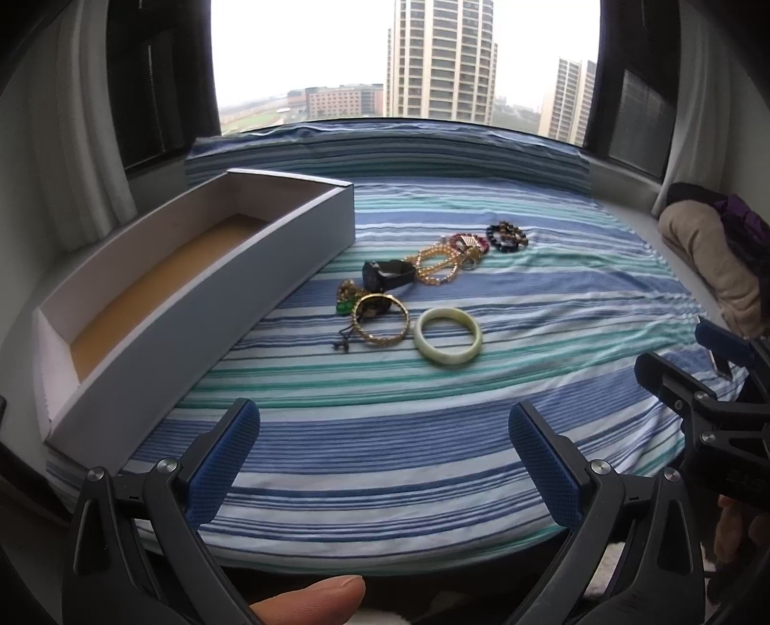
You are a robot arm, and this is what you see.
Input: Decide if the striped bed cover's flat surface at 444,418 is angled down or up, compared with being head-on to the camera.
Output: Up
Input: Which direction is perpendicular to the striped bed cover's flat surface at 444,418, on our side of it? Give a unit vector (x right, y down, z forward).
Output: x=0.01, y=-0.71, z=-0.71
